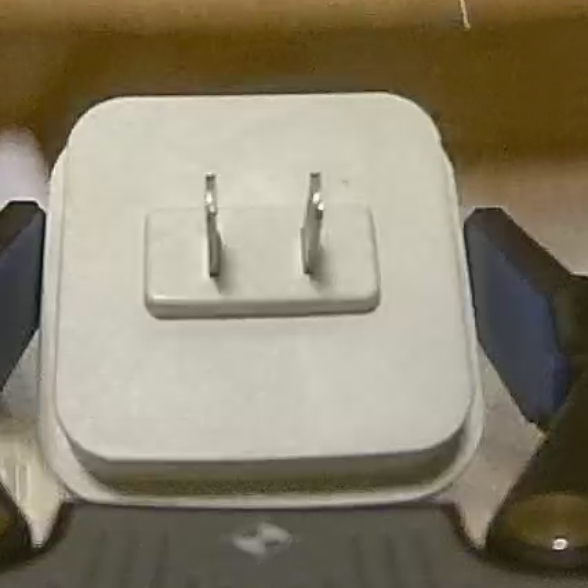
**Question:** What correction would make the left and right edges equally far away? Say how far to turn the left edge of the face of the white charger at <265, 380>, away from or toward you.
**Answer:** turn it 1° away from me

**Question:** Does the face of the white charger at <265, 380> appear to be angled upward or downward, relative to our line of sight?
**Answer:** up

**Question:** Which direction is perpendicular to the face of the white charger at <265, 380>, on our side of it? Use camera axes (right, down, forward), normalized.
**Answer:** [0.04, -0.49, -0.87]

